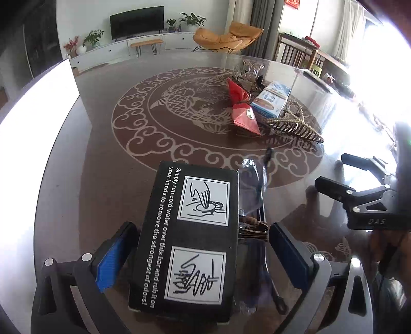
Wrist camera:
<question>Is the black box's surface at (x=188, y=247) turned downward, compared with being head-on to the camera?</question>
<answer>No</answer>
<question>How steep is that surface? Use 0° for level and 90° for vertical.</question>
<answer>1 degree</answer>
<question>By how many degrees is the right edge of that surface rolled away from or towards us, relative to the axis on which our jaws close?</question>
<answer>2 degrees away from us</answer>
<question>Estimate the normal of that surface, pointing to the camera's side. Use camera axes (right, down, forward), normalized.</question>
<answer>x=0.07, y=-0.60, z=-0.79</answer>
